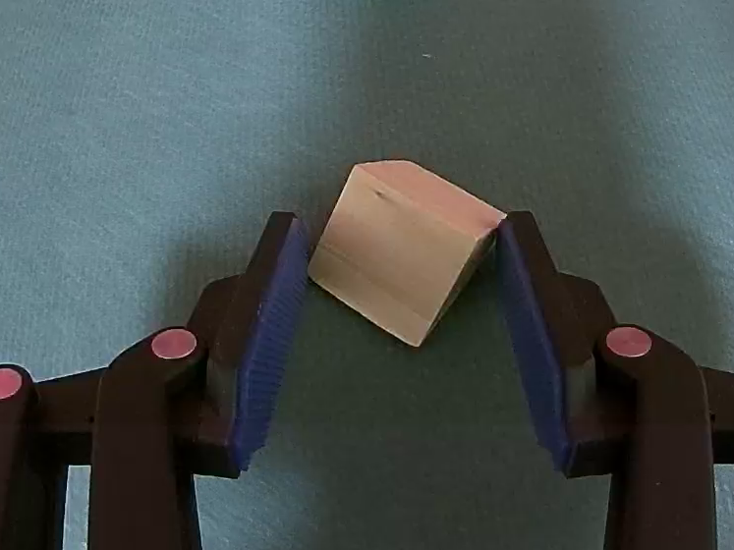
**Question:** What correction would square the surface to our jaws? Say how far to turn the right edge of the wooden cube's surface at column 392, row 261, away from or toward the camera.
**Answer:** Turn it 21 degrees away from the camera

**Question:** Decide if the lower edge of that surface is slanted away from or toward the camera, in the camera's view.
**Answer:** Away

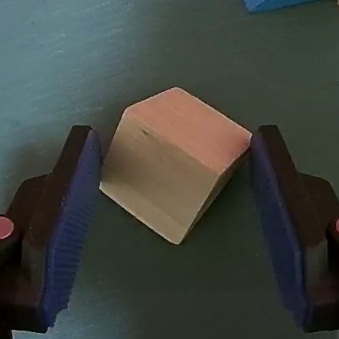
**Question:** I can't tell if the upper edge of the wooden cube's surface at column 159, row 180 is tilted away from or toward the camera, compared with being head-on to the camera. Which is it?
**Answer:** Toward

